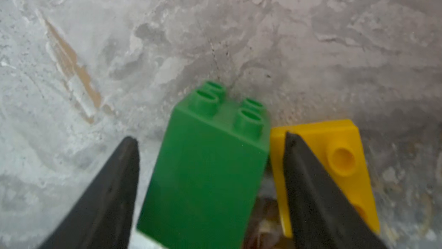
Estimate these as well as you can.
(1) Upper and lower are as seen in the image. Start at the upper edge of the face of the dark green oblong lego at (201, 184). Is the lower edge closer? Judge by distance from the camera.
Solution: Nope
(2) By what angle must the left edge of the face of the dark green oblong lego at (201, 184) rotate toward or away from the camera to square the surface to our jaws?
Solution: Turn it 11° toward the camera
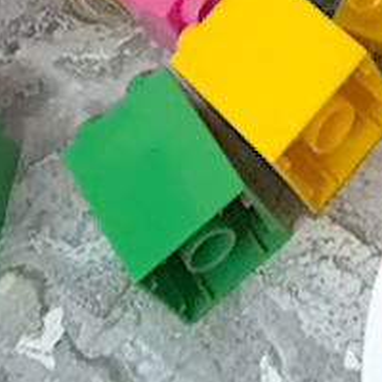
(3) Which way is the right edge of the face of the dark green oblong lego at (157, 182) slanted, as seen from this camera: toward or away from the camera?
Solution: Toward
